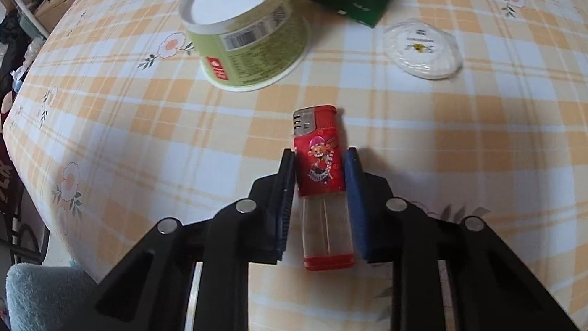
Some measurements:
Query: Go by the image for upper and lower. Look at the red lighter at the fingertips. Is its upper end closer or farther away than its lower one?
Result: Farther away
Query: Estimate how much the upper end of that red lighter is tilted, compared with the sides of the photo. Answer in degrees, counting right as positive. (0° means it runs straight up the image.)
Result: -7
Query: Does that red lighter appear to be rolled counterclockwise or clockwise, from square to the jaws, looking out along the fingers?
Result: Counterclockwise
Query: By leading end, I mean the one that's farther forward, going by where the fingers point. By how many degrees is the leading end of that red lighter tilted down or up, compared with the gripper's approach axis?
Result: Up by 47°
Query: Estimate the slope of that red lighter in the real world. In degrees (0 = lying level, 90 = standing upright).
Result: 4°
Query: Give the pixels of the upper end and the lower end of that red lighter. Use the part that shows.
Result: (312, 106) and (332, 269)
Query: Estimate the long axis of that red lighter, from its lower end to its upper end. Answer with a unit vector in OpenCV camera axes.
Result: x=-0.08, y=-0.97, z=0.23
